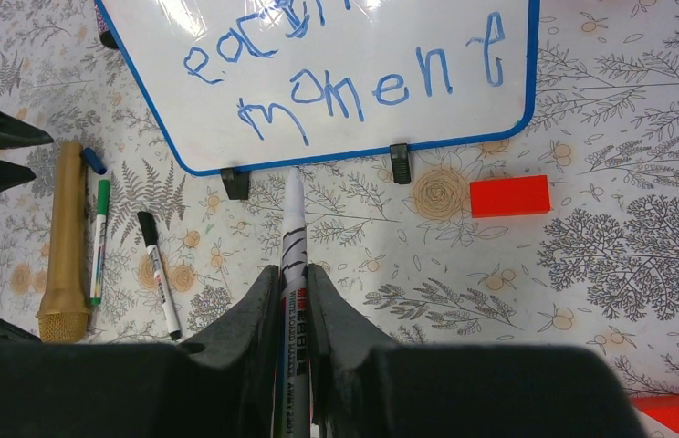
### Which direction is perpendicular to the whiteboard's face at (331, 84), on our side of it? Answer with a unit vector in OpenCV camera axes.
x=-0.20, y=0.61, z=-0.77

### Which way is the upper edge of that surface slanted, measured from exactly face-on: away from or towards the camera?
Towards

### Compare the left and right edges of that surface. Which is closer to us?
The right edge

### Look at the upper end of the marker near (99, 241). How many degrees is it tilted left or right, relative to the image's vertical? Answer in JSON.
{"direction": "right", "degrees": 5}

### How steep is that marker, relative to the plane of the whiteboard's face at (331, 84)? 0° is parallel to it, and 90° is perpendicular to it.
49 deg

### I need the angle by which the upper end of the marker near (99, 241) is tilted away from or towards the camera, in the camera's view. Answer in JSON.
{"direction": "away", "degrees": 9}

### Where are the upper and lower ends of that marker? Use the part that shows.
(104, 179) and (94, 305)

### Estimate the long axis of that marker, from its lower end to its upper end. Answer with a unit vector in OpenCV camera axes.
x=-0.04, y=-0.98, z=0.22

